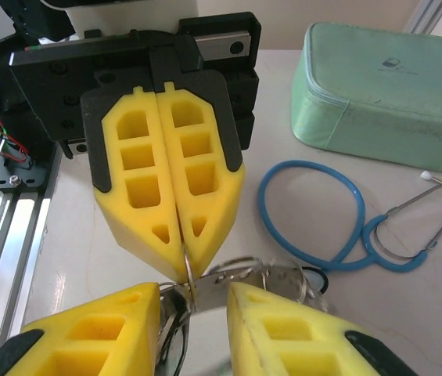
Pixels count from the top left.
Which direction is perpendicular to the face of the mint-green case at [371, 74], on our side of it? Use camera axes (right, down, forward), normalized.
(0.12, -0.61, -0.79)
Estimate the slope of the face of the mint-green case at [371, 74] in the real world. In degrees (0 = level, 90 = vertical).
1°
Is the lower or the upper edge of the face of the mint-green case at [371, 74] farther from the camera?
upper
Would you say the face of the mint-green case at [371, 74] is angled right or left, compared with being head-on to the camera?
right
